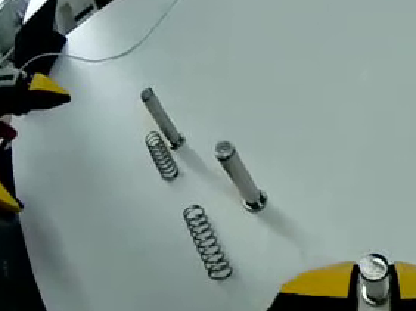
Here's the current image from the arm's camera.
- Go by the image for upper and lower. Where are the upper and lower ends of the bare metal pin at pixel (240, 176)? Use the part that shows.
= (220, 142) and (261, 209)
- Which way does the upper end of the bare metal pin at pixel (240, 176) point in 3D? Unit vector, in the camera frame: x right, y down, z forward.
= [-0.39, -0.59, -0.71]
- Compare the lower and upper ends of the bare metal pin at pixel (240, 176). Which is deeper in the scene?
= the lower end
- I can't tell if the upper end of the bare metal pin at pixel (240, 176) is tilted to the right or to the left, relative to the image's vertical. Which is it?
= to the left
